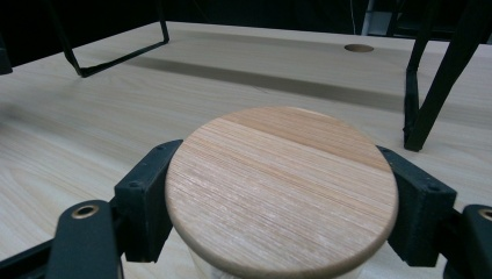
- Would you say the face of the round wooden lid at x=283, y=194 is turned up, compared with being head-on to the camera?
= yes
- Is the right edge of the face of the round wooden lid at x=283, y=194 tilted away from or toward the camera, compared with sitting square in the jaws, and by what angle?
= toward the camera by 4°
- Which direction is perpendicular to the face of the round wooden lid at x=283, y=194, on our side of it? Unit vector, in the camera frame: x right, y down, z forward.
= x=-0.06, y=-0.76, z=-0.64
